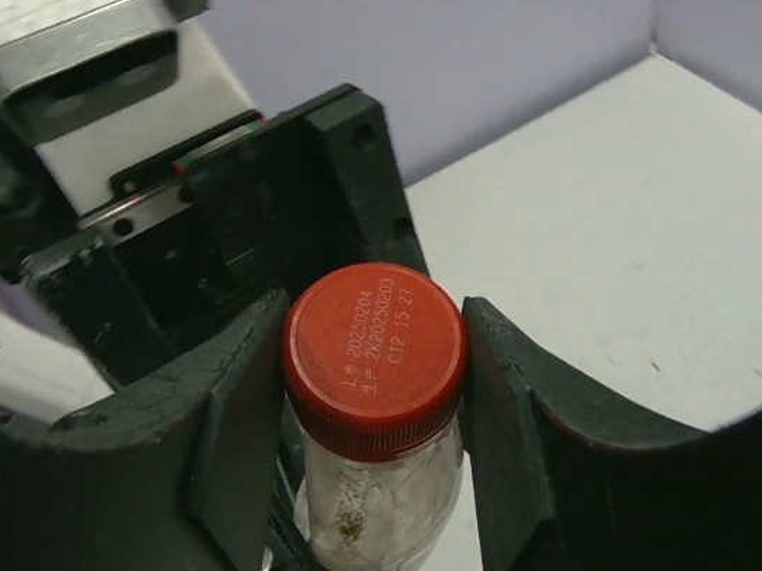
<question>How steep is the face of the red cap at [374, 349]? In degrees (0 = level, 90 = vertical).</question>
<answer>14°</answer>
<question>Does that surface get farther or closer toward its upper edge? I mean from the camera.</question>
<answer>farther</answer>
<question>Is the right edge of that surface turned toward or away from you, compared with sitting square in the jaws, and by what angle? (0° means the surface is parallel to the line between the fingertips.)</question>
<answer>0°</answer>
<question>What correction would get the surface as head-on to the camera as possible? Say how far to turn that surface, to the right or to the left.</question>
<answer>turn it to the right by 1°</answer>
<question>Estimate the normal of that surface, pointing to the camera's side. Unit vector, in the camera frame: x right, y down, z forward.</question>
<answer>[-0.01, -0.56, -0.83]</answer>
